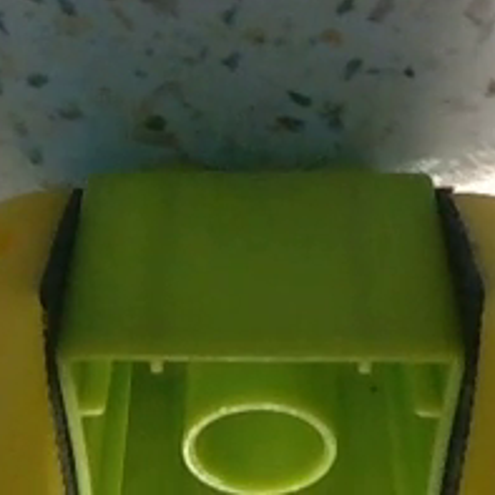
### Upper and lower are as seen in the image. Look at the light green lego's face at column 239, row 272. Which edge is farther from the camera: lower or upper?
Upper

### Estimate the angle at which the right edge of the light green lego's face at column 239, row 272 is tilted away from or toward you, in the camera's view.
1° away

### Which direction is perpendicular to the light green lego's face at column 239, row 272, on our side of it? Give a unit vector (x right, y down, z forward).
[0.02, -0.62, -0.78]

